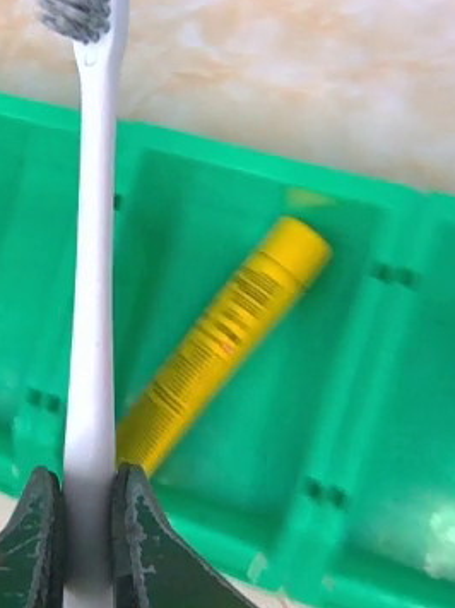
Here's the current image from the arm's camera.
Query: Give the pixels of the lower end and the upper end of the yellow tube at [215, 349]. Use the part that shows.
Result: [123, 463] and [312, 230]
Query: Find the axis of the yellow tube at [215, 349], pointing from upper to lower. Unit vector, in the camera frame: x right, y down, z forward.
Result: [-0.62, 0.78, -0.06]
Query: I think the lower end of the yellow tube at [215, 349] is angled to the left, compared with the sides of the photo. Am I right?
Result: Yes
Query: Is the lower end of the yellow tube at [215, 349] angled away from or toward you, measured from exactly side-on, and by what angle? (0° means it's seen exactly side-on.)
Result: 0°
